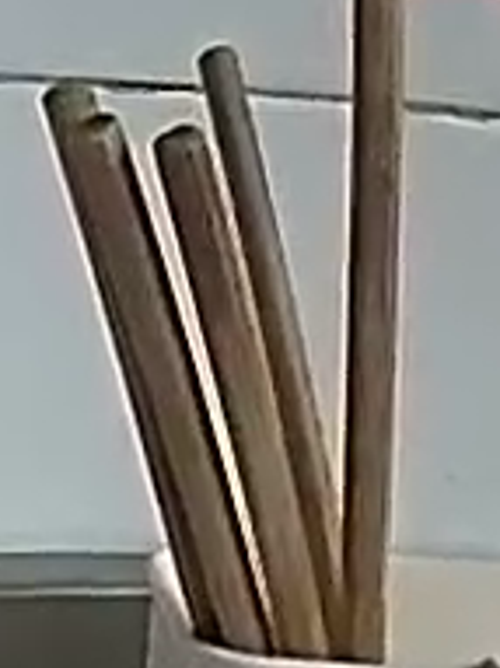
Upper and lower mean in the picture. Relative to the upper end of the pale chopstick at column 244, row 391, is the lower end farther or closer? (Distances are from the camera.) farther
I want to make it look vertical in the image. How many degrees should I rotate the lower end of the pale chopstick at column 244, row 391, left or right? turn it 14 degrees left
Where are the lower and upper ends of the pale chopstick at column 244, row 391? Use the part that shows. column 309, row 659 and column 175, row 124
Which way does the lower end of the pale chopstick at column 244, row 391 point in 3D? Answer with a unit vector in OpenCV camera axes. (0.19, 0.82, 0.54)
